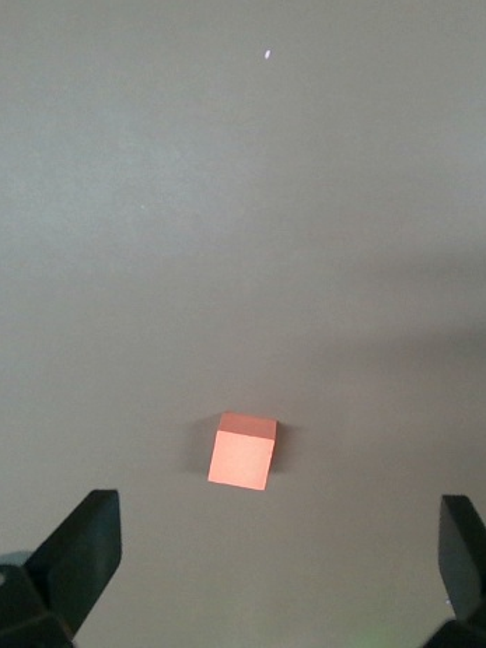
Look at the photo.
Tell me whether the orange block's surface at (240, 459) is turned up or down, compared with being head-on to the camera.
down
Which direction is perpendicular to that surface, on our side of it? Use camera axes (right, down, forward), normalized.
(-0.10, 0.19, -0.98)
